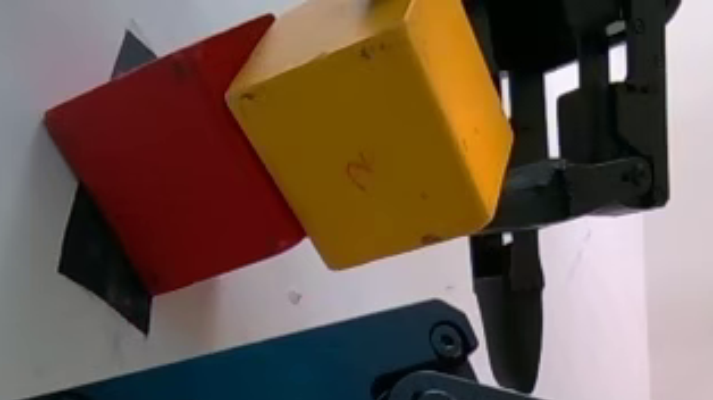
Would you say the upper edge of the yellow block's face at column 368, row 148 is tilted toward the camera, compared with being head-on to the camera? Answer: yes
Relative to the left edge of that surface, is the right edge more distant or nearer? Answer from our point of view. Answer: nearer
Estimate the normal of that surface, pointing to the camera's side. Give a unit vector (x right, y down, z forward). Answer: (-0.23, 0.41, -0.88)
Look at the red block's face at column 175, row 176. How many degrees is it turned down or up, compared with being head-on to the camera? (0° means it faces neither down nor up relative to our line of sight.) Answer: down by 21°
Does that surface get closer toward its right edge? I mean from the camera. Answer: yes
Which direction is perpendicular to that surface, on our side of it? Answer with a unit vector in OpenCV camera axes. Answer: (-0.32, 0.31, -0.89)
